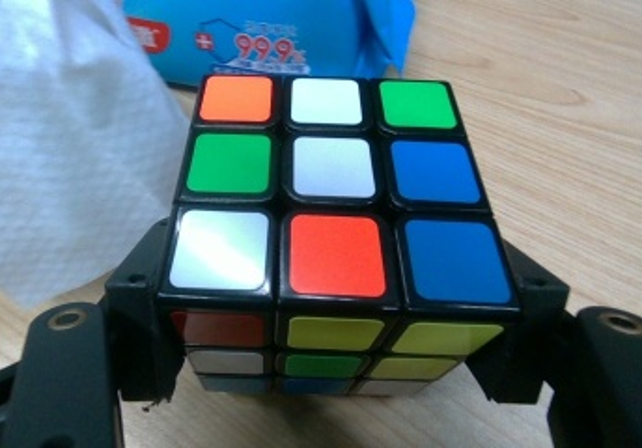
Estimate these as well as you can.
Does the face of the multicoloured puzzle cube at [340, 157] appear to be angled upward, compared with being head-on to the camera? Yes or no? yes
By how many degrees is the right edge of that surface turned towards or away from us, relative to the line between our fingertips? 0°
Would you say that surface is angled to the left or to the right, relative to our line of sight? right
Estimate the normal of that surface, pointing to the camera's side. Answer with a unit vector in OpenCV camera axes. (0.11, -0.56, -0.82)
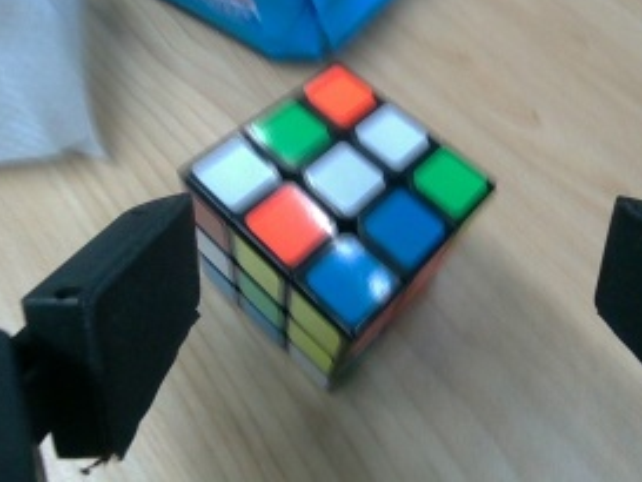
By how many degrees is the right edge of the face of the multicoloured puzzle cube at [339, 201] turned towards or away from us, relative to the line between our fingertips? away by 7°
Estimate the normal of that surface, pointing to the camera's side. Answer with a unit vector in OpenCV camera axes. (0.08, -0.44, -0.89)
